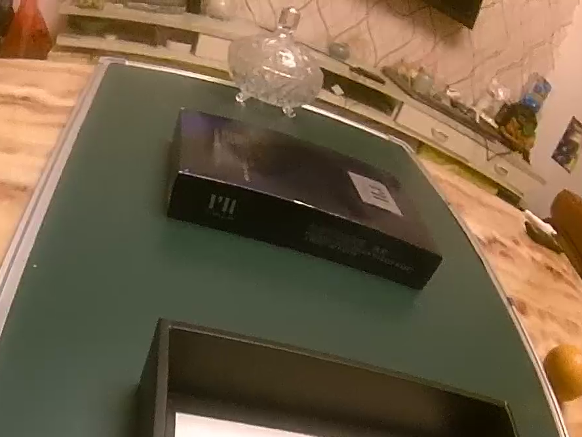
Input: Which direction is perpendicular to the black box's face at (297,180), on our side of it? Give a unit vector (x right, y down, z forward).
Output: x=0.38, y=-0.79, z=-0.48
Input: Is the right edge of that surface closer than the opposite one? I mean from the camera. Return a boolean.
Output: False
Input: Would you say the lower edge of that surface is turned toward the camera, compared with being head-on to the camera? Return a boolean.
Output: True
